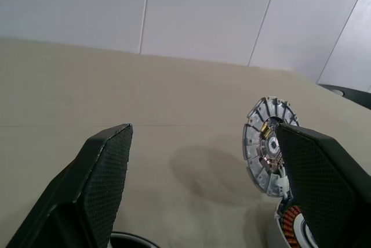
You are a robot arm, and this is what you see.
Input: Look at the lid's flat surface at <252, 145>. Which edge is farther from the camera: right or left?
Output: the right edge
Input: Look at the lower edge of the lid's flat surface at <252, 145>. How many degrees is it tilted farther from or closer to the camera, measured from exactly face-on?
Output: 2 degrees closer to the camera
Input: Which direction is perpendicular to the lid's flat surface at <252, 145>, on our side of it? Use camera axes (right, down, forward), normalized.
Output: (0.55, -0.09, -0.83)
